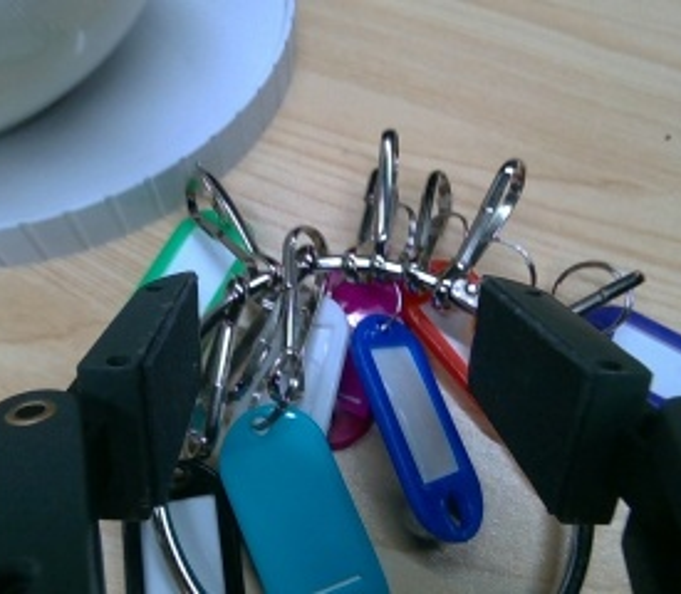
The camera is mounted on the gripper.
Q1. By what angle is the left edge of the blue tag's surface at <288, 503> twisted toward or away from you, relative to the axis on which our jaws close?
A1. 4° away from me

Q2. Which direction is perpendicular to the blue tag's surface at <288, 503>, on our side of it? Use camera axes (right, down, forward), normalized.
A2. x=0.02, y=-0.26, z=-0.97

